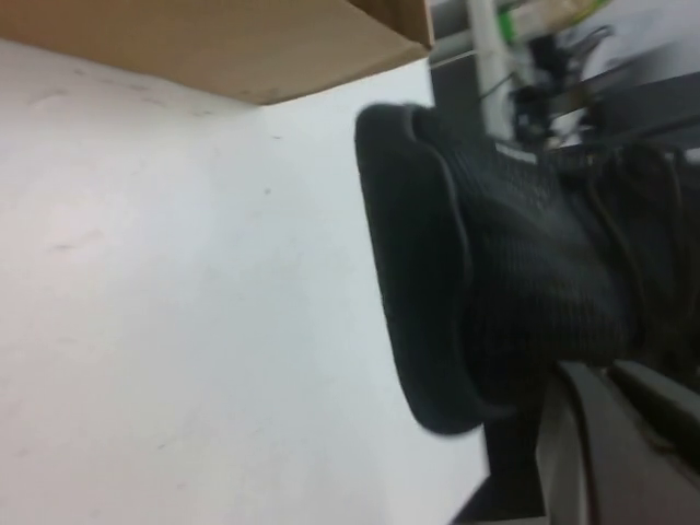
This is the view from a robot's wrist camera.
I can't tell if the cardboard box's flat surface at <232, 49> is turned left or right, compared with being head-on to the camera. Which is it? right
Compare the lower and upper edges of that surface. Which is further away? the lower edge
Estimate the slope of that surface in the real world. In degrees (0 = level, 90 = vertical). 88°
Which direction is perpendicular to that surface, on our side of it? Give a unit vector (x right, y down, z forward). x=0.14, y=0.99, z=0.00
